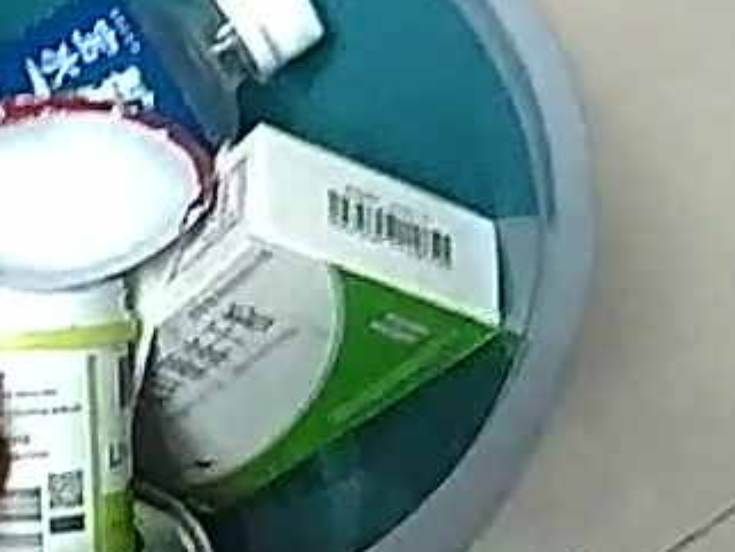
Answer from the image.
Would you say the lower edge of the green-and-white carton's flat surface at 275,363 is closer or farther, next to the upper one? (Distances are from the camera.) farther
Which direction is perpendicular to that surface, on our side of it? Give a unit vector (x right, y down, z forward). x=-0.04, y=0.84, z=-0.55
